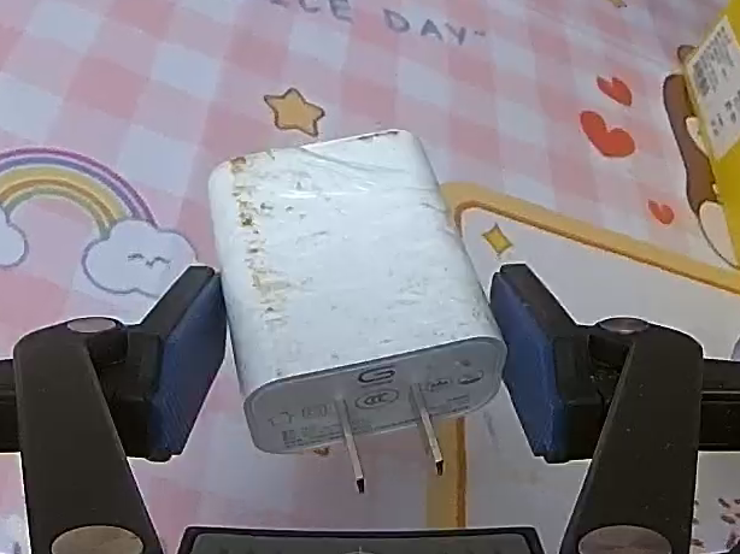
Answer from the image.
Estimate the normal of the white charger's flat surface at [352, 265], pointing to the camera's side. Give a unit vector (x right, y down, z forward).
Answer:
x=-0.01, y=-0.60, z=-0.80
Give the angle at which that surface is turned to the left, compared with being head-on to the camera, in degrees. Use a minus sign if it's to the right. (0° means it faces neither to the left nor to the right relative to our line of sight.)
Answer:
2
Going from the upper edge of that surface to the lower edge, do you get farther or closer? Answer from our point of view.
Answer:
Closer
